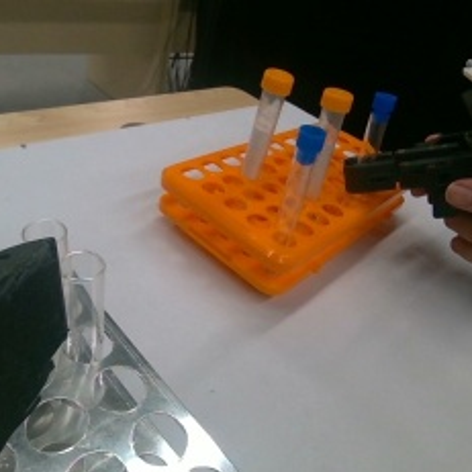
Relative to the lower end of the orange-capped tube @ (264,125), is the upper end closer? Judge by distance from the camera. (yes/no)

yes

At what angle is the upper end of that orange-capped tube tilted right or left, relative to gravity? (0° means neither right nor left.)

1° left

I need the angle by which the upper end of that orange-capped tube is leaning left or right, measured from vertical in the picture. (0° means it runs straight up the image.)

16° right

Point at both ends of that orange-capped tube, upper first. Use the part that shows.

(281,69) and (249,178)

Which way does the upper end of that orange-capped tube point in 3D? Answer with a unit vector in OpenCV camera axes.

x=0.23, y=-0.76, z=-0.61

